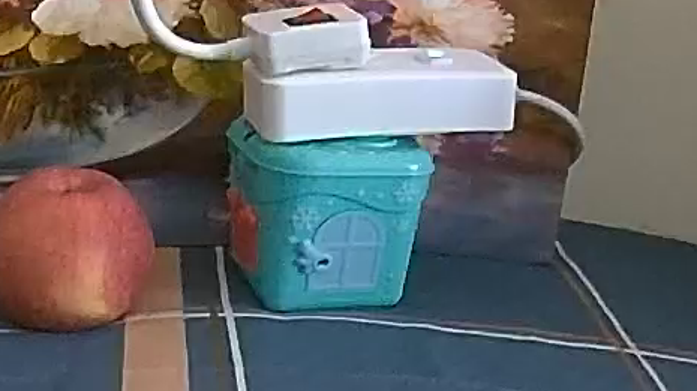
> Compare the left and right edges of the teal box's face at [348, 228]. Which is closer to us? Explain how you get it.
Normal (right, down, forward): x=0.33, y=0.42, z=-0.84
Result: Left
